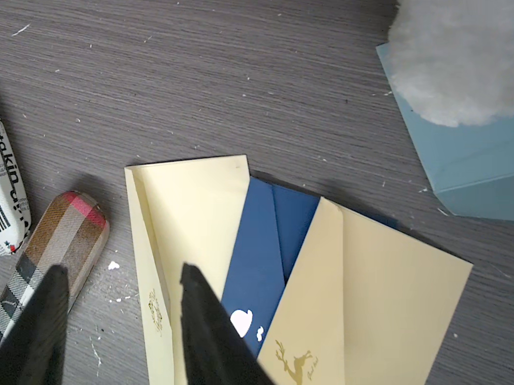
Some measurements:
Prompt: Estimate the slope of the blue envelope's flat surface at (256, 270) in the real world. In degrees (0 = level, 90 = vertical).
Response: 4°

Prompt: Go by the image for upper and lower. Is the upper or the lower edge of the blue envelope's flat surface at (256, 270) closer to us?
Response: the upper edge

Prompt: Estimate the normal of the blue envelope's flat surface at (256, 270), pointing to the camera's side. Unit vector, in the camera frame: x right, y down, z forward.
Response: (0.01, 0.17, -0.99)

